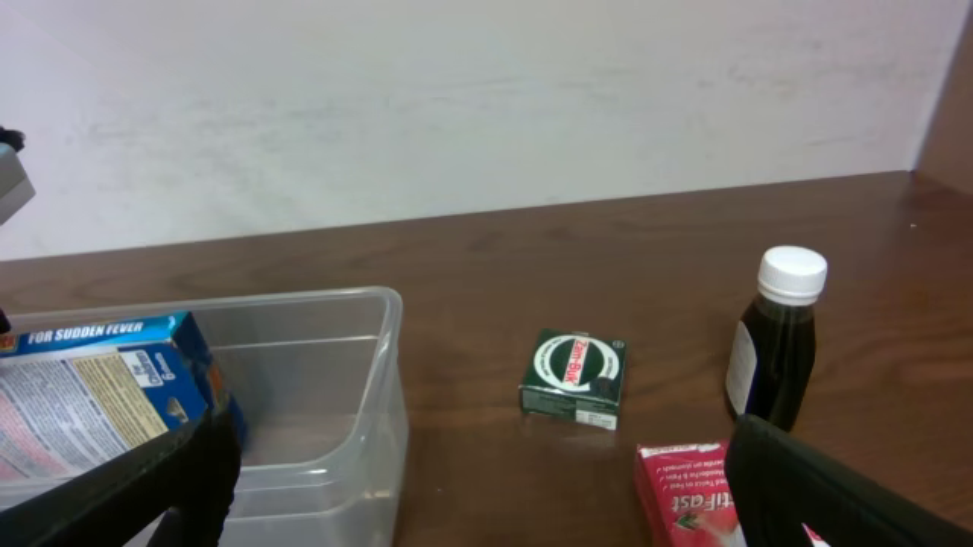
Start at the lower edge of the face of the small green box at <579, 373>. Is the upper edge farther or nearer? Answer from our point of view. farther
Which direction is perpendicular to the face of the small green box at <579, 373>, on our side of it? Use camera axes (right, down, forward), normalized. x=-0.07, y=-0.81, z=-0.58
